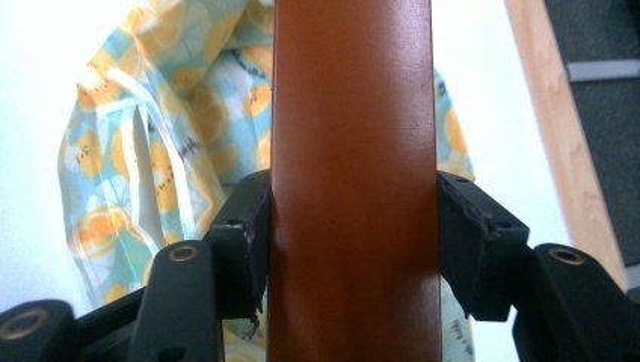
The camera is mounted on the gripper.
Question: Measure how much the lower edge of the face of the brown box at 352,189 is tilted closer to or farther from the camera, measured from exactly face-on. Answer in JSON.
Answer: {"direction": "closer", "degrees": 4}

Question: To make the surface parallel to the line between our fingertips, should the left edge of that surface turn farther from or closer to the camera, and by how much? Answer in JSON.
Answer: {"turn": "farther", "degrees": 1}

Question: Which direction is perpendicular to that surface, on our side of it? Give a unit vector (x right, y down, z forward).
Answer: x=0.02, y=-0.10, z=-0.99

